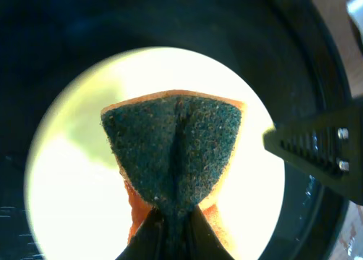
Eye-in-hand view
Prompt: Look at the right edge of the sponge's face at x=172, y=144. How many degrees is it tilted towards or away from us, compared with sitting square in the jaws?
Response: towards by 2 degrees

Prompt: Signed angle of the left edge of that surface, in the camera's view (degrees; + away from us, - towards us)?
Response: 2

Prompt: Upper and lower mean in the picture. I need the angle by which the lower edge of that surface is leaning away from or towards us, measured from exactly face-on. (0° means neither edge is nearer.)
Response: towards by 14 degrees

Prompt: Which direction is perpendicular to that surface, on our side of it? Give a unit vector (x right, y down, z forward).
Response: [0.00, -0.30, -0.95]

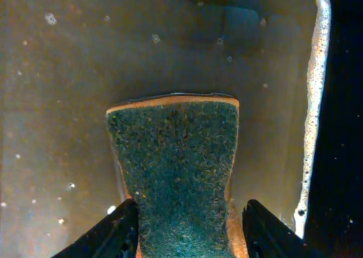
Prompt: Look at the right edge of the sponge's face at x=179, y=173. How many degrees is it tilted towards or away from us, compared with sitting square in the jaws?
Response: away by 3 degrees

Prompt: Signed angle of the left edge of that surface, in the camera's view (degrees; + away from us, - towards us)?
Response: -1

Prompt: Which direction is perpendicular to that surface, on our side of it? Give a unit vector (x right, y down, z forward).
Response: [0.02, 0.06, -1.00]

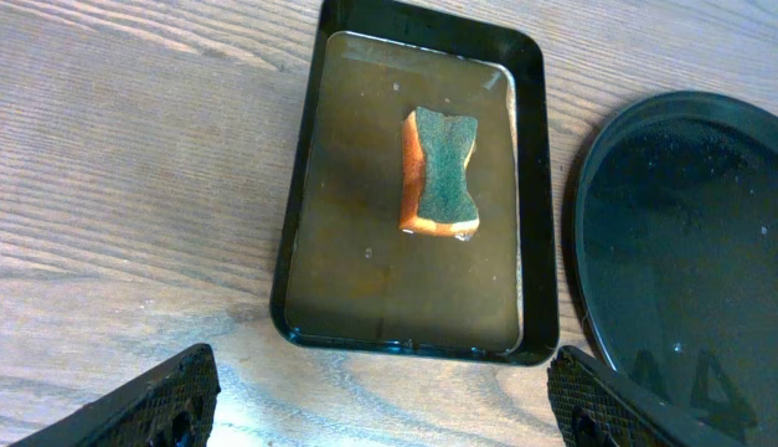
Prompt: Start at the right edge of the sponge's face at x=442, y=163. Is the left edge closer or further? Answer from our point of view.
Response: closer

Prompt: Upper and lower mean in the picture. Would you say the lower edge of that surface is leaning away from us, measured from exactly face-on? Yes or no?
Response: no

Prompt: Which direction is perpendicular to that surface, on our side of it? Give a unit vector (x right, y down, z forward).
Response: [0.18, -0.31, -0.93]

